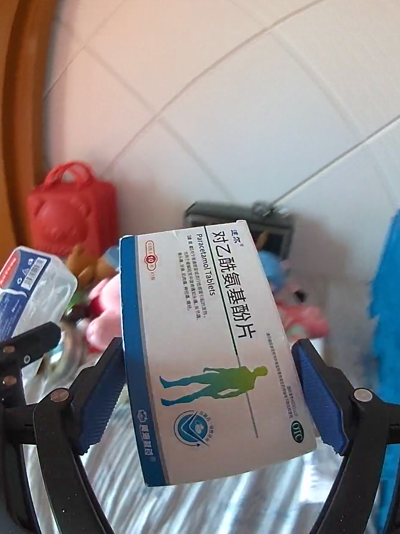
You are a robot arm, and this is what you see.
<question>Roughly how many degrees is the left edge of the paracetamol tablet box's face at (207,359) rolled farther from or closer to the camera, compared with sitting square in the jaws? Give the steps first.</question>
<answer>Normal (right, down, forward): (0.00, -0.55, -0.84)
Line between the fingertips: (1.00, 0.00, -0.05)
Result: 2 degrees closer</answer>
